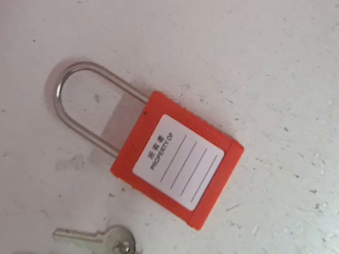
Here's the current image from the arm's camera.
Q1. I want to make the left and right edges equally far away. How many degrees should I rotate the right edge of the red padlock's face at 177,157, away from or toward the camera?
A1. turn it away from the camera by 2 degrees

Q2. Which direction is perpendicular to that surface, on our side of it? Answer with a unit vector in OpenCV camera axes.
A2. [-0.06, 0.07, -1.00]

